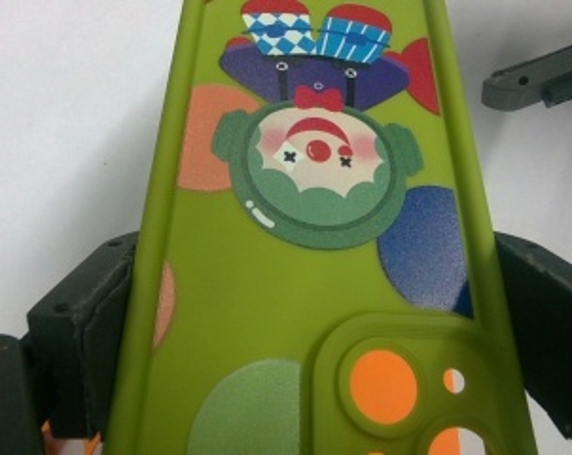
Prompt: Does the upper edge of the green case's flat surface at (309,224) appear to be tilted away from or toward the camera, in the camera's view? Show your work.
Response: Normal (right, down, forward): x=0.07, y=-0.38, z=-0.92
Result: Away from the camera

